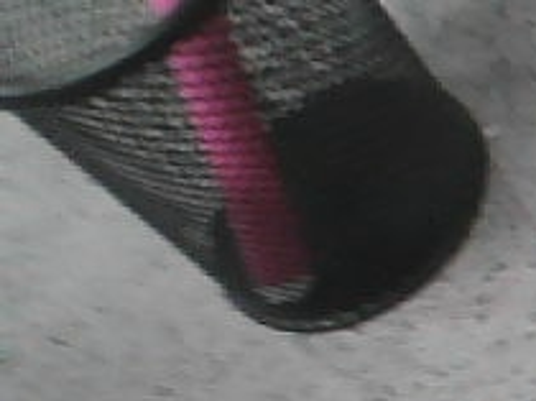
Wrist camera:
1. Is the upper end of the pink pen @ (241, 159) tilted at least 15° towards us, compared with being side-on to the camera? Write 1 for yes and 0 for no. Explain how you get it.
Ends: upper (190, 18); lower (288, 289)
Axis, lower to upper (right, down, forward): x=-0.21, y=-0.73, z=-0.65
Result: 1
